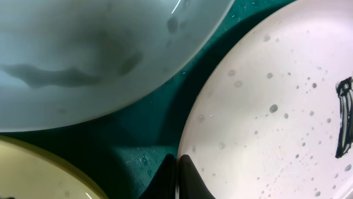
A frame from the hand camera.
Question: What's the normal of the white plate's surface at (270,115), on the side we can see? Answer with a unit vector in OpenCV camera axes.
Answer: (0.23, 0.23, -0.95)

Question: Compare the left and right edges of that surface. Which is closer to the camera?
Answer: the left edge

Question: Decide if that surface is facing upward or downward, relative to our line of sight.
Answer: downward

